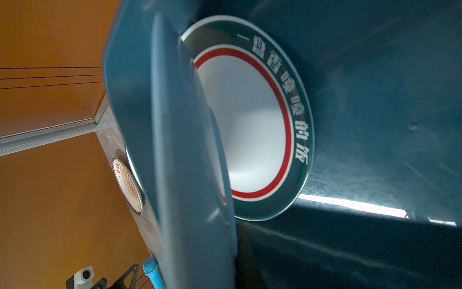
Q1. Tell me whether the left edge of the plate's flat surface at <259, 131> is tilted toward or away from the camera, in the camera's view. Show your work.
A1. Normal (right, down, forward): (-0.64, 0.32, -0.70)
Result: Away

